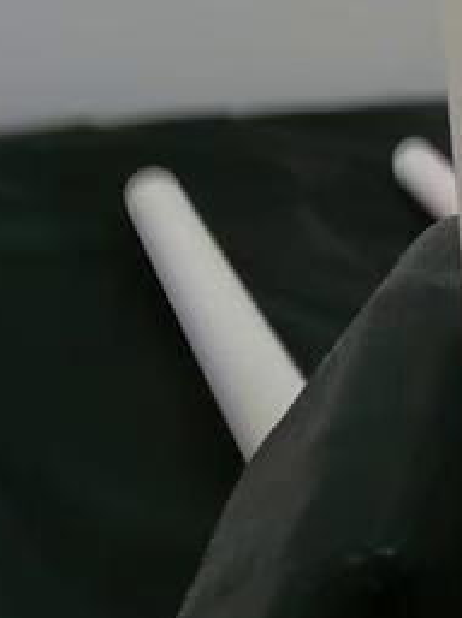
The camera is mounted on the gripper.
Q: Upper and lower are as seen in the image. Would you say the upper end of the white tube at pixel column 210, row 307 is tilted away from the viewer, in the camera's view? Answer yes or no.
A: Yes.
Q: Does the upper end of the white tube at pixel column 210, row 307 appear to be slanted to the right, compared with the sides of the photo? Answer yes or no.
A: No.
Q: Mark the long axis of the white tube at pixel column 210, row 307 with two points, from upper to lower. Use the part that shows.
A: column 144, row 169 and column 276, row 442
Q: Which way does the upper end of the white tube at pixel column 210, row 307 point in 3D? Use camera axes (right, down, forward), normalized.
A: (-0.28, -0.57, 0.78)
